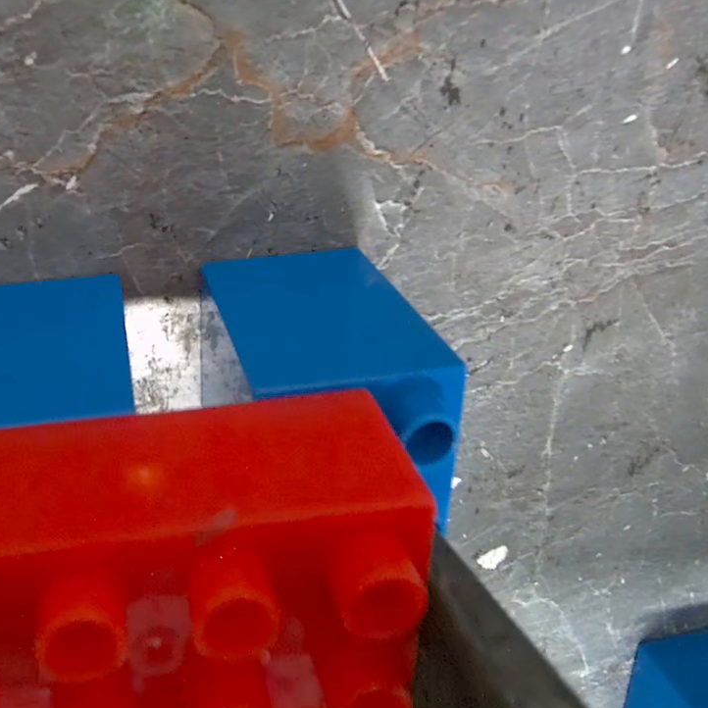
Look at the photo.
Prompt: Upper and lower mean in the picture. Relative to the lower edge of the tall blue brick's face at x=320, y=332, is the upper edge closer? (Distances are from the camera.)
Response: No

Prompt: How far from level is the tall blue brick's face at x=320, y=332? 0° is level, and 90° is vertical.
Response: 89 degrees

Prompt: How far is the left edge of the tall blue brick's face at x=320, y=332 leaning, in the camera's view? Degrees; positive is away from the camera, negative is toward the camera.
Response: -7

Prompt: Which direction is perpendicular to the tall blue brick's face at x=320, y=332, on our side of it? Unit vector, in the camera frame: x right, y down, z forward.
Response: [0.09, -0.83, -0.55]

